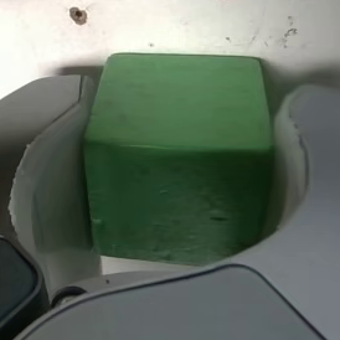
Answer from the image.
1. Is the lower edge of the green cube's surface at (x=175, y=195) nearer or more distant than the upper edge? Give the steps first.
Normal (right, down, forward): x=-0.05, y=0.62, z=-0.78
Result: more distant
